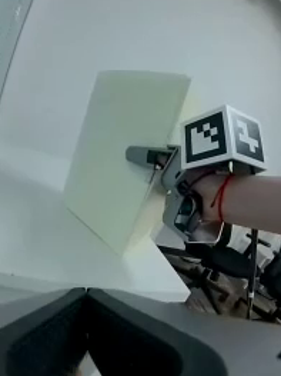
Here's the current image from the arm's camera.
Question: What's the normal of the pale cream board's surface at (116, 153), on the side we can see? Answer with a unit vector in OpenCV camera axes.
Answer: [-0.59, -0.04, -0.81]

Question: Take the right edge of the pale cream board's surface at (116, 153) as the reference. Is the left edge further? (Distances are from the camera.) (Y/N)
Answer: Y

